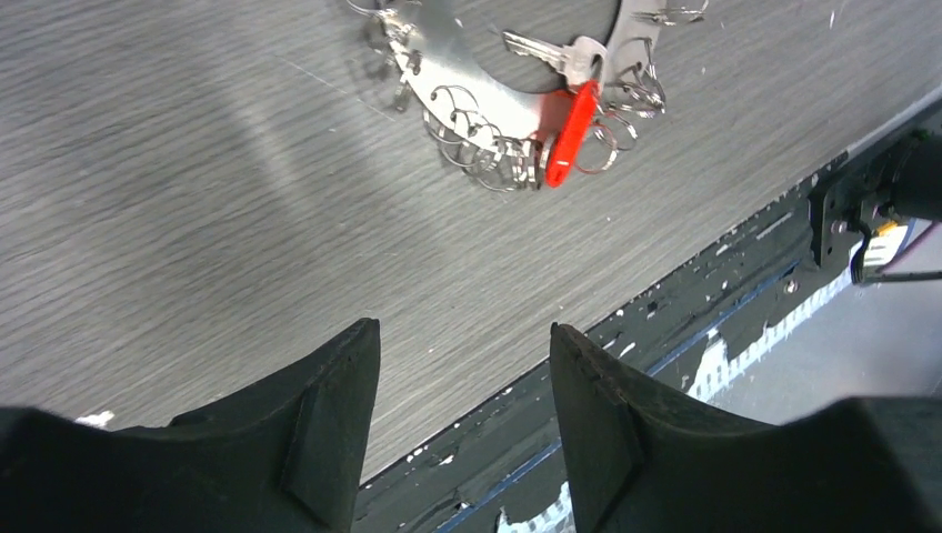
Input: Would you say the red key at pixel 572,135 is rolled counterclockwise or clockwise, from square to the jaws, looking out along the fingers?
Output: Clockwise.
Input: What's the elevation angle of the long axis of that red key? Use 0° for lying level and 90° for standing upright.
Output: 0°.
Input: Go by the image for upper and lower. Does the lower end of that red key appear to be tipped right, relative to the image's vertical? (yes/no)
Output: No.
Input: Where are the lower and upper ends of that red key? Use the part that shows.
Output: 550,186 and 595,80
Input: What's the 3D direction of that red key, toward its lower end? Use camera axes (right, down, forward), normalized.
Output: (-0.38, 0.92, 0.13)
